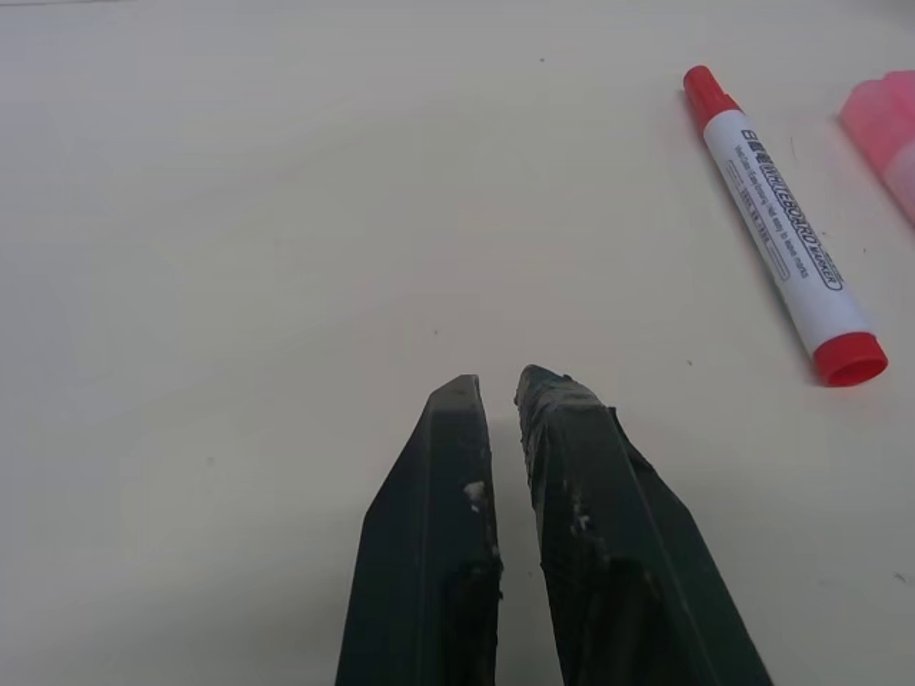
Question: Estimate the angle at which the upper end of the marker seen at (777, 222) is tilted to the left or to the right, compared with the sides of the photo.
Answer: to the left by 28°

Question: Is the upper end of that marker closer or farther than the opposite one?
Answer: farther

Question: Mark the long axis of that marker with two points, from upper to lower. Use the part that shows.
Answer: (693, 68) and (862, 382)

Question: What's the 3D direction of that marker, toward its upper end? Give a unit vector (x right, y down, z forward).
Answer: [-0.02, -0.80, 0.60]

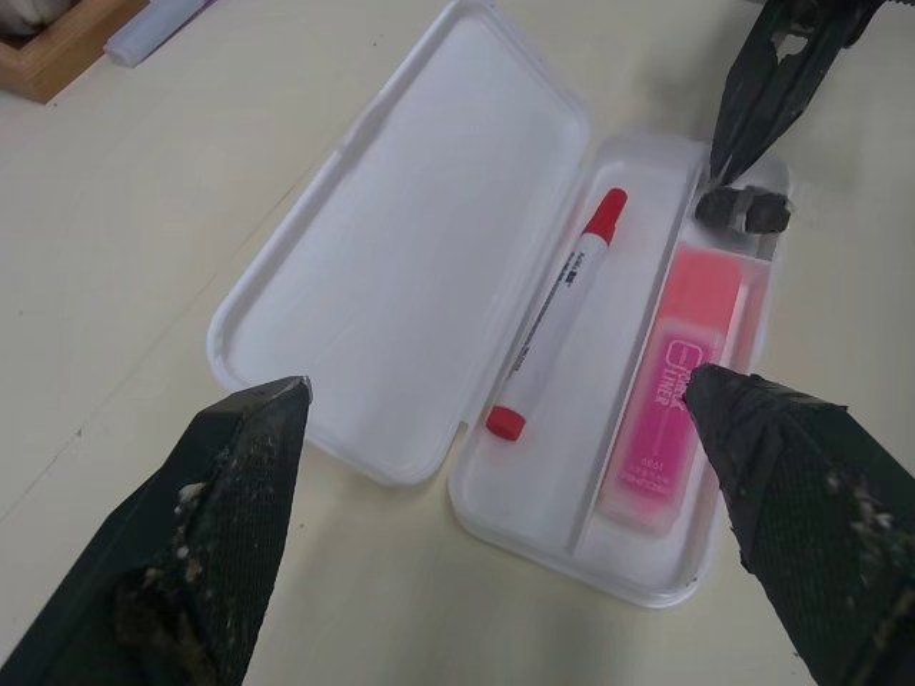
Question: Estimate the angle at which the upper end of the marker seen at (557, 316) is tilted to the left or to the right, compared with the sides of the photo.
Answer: to the right by 26°

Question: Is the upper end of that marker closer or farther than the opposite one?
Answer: farther

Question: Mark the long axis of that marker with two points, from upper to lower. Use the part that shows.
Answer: (619, 189) and (498, 436)

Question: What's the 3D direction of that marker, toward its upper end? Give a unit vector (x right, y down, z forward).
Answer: [0.45, -0.81, 0.38]

